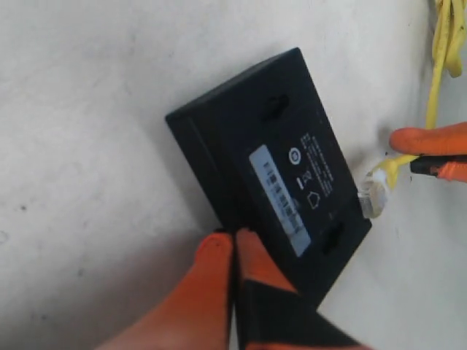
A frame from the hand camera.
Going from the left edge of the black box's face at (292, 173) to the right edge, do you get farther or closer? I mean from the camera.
farther
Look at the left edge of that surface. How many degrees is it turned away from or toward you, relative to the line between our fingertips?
40° toward
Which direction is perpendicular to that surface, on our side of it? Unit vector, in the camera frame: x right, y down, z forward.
(0.65, -0.06, -0.76)
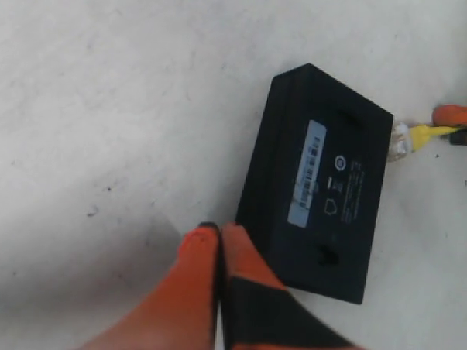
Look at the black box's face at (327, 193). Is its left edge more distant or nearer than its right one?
nearer
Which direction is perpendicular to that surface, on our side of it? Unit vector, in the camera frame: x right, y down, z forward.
(0.52, -0.01, -0.85)
